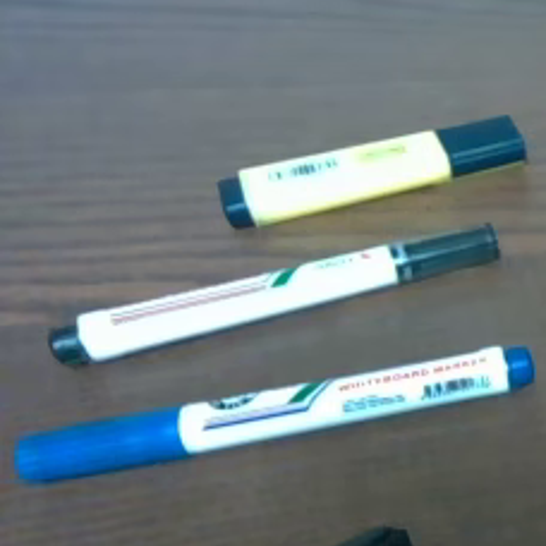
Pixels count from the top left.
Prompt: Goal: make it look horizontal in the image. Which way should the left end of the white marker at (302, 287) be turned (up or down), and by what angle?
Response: turn it up by 14°

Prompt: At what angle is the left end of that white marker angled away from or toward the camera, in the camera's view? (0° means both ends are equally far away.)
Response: away by 4°

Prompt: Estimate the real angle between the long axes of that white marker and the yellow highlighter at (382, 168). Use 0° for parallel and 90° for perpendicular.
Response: 3°

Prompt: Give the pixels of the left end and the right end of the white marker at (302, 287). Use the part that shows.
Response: (51, 348) and (496, 240)

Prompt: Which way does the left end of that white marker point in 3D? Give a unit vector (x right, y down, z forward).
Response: x=-0.96, y=0.27, z=0.09

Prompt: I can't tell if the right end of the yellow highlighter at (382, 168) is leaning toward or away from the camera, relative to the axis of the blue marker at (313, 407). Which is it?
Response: away

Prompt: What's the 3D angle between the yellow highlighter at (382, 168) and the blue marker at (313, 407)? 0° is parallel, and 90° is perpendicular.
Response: 12°

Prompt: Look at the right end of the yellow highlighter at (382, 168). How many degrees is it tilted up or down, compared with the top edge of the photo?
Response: up by 13°

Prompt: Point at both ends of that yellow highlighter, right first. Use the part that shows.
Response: (522, 135) and (222, 206)

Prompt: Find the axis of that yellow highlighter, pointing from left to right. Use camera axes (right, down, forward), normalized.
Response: x=0.95, y=-0.31, z=-0.08

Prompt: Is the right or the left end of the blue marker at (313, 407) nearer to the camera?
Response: right

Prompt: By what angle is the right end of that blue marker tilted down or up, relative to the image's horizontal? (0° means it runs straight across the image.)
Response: up by 11°

